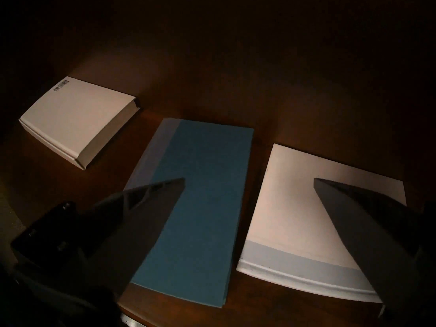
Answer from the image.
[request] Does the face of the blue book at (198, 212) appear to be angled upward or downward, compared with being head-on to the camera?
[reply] up
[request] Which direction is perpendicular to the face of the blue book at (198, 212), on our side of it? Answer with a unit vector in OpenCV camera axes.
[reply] x=-0.05, y=-0.51, z=-0.86
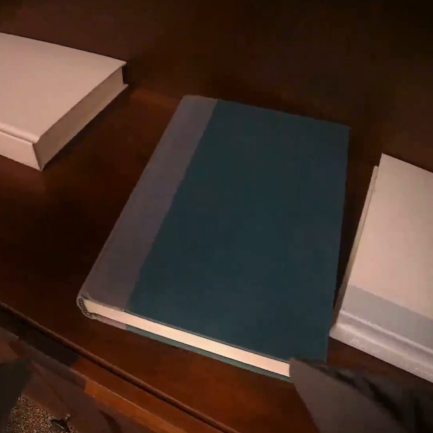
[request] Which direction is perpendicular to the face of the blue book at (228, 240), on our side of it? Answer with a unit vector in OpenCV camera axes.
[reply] x=0.09, y=-0.64, z=-0.76
